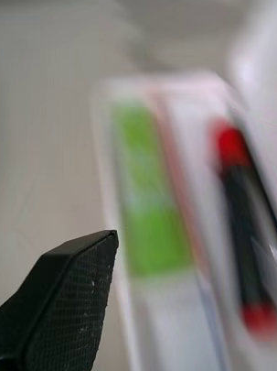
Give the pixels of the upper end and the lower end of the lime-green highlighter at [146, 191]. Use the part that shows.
[130, 102] and [161, 276]

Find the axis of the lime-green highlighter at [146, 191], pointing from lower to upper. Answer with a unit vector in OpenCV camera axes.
(-0.13, -0.82, 0.56)

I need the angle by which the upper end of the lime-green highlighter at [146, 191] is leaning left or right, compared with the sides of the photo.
left by 10°

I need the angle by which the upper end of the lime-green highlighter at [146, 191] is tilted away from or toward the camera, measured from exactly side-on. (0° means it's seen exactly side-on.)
away from the camera by 35°

